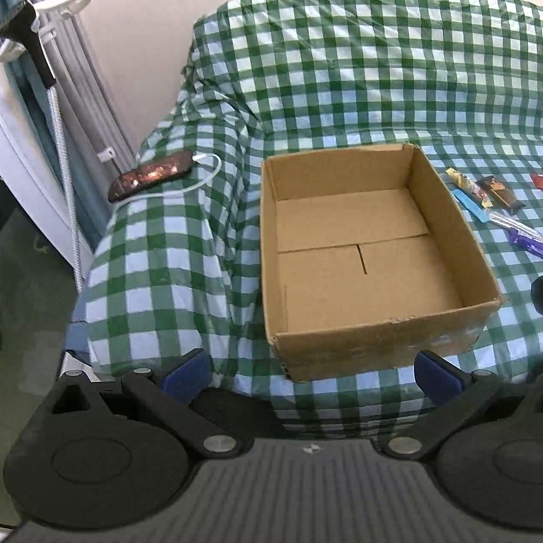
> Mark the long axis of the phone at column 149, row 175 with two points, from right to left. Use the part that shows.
column 194, row 158 and column 106, row 195
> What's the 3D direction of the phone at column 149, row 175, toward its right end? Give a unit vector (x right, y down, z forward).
x=0.94, y=-0.34, z=0.07
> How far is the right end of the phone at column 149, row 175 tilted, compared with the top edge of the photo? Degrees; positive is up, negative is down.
23
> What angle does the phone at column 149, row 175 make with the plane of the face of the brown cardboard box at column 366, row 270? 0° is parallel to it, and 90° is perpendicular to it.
2°
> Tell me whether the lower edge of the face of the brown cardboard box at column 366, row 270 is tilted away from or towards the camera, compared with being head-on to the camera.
Towards the camera
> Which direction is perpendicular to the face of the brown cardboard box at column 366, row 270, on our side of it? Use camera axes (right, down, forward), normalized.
x=-0.19, y=-0.58, z=-0.79
